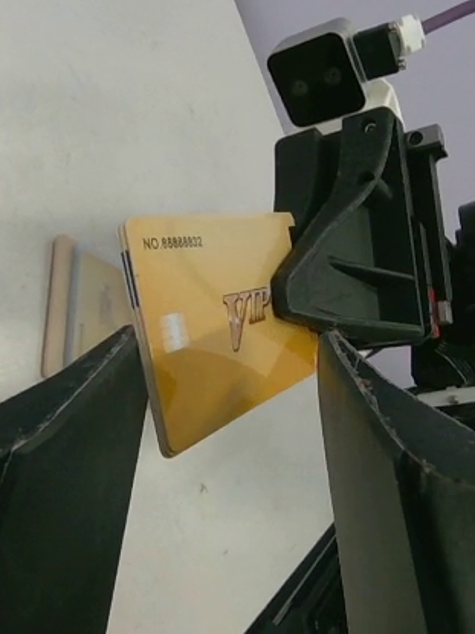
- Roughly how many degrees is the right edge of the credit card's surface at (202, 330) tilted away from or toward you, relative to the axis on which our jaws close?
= away by 57 degrees
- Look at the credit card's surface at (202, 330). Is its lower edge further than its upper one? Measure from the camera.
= no
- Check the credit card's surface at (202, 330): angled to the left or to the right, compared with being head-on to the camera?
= right
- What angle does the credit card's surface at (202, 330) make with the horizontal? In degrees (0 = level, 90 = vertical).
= 9 degrees
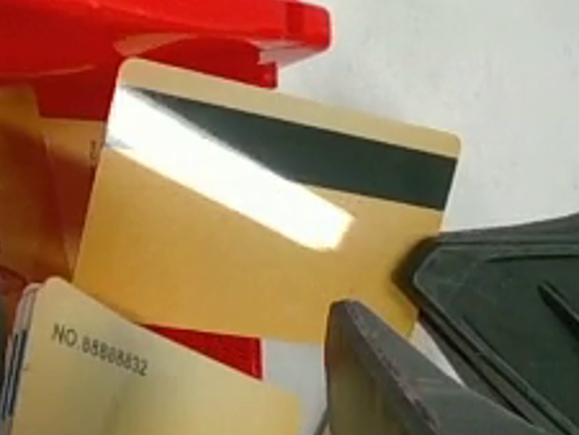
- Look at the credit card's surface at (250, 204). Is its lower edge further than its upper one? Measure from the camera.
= yes
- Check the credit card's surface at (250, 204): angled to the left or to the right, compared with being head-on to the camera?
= right
